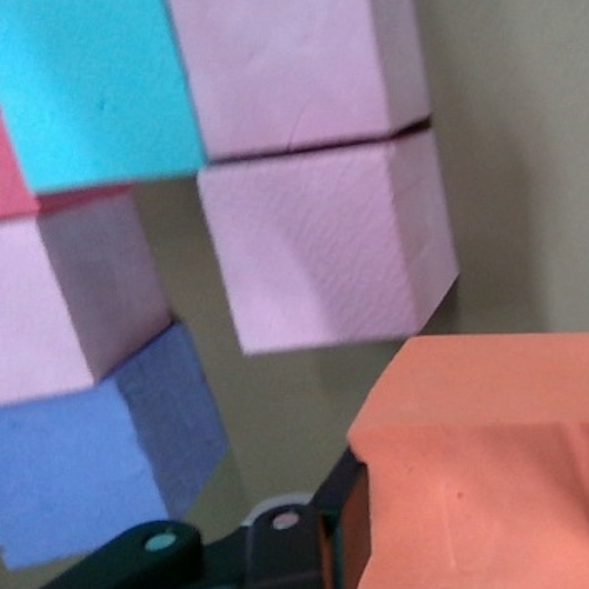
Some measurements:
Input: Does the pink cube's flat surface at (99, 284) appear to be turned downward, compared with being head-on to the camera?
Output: no
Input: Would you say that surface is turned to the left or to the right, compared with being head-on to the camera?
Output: right
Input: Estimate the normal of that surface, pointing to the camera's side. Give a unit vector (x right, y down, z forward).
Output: (0.93, -0.19, -0.30)
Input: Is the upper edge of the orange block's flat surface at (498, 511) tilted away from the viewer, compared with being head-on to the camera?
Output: no
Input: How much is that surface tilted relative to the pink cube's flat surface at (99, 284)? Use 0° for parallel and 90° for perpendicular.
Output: 83 deg
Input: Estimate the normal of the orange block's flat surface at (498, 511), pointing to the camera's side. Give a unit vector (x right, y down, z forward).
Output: (-0.38, 0.24, -0.90)
